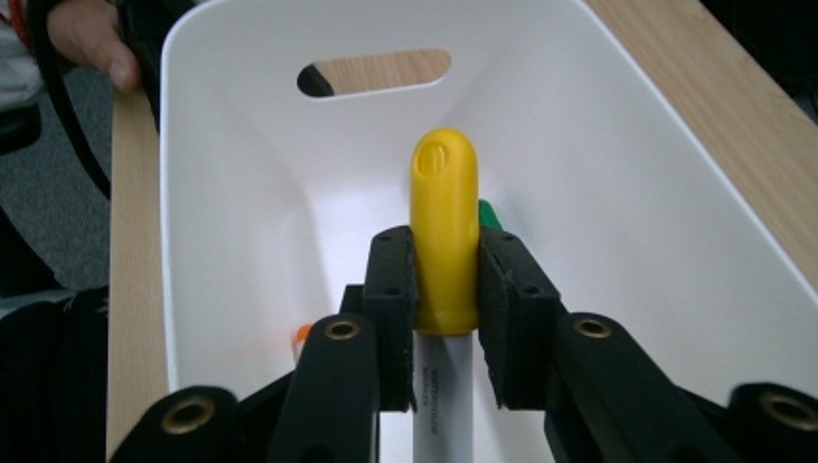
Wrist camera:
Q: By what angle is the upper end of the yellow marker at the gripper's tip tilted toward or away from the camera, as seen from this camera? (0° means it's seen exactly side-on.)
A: away by 6 degrees
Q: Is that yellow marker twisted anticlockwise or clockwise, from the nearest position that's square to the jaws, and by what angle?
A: 0 degrees
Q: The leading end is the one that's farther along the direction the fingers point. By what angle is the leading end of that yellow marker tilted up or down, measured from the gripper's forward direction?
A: up by 66 degrees
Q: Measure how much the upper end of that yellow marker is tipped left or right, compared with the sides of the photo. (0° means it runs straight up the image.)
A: 0 degrees
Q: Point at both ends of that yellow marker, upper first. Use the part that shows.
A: (445, 128) and (445, 334)
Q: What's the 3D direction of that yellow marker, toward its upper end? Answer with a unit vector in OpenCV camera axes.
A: (0.00, -1.00, 0.10)
